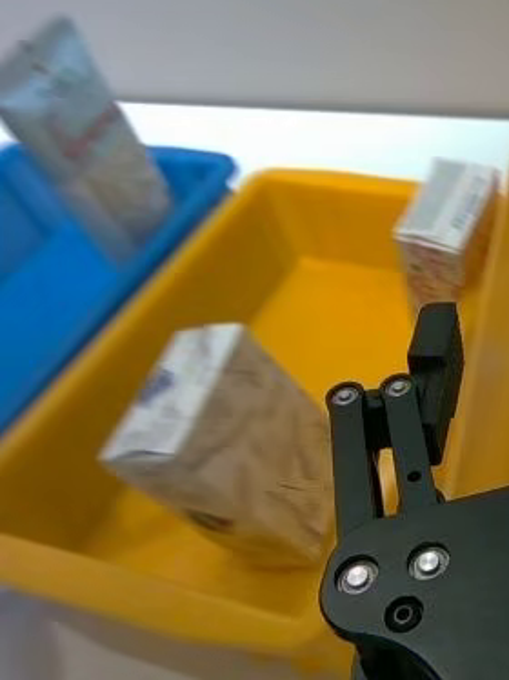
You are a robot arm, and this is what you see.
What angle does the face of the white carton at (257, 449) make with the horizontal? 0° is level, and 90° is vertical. 77 deg
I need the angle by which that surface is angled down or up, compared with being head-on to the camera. 0 deg
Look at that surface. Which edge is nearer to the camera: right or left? the left edge
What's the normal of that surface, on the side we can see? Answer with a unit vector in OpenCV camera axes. x=0.76, y=-0.07, z=-0.64
